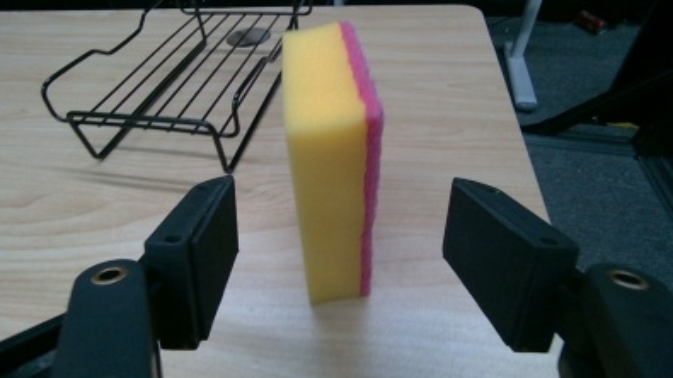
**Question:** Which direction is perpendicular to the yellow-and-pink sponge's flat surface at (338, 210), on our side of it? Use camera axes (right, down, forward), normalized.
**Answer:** [0.09, 0.72, -0.68]

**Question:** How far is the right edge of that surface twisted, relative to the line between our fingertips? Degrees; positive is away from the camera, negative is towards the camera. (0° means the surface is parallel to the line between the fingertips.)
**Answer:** 3

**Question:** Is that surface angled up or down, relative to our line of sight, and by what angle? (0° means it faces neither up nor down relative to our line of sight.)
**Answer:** Down by 50°.

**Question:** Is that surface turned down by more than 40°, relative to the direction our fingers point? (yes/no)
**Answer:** No.

